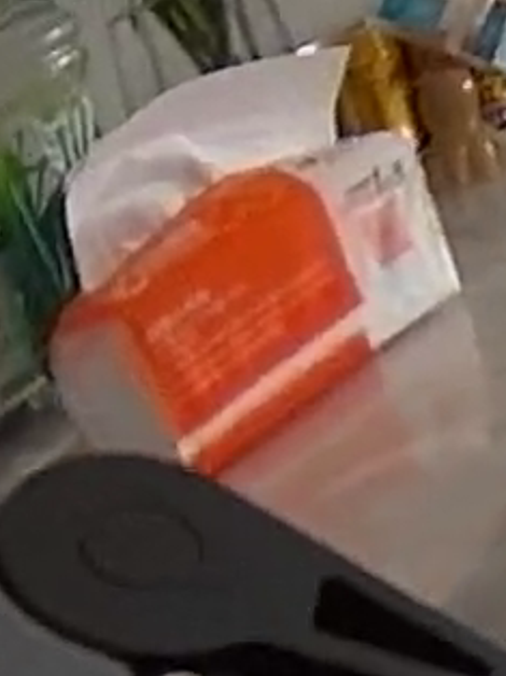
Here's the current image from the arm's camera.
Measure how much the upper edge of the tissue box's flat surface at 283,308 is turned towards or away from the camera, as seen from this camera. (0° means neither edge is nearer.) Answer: away by 5 degrees
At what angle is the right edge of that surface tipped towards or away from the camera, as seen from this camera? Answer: away by 27 degrees
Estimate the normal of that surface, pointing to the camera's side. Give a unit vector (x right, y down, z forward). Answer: (0.43, -0.07, -0.90)
